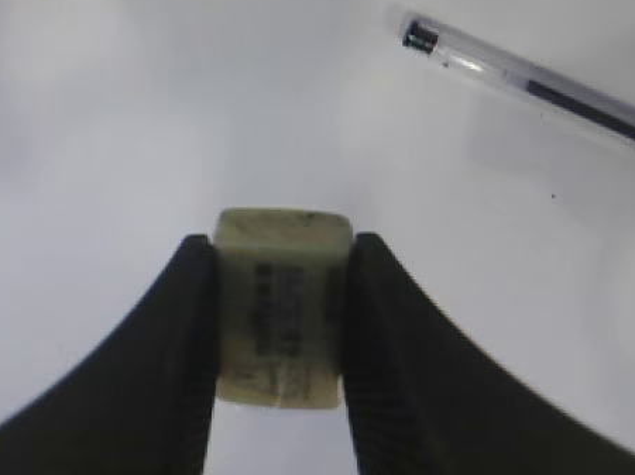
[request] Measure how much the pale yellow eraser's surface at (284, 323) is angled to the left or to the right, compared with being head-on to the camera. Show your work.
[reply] Normal (right, down, forward): [0.00, 0.54, -0.84]
Result: left by 3°
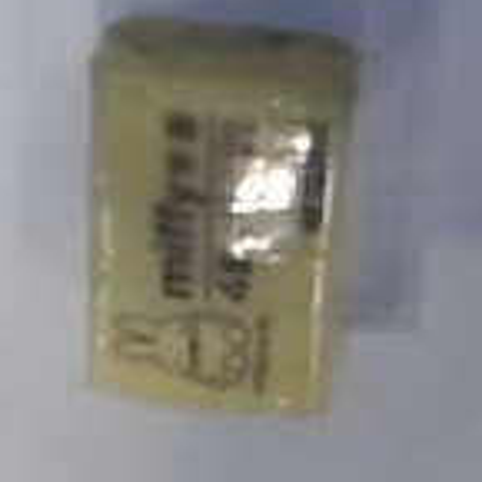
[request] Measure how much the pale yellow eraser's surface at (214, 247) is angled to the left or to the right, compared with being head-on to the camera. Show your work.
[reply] Normal (right, down, forward): [-0.15, 0.49, -0.86]
Result: left by 11°
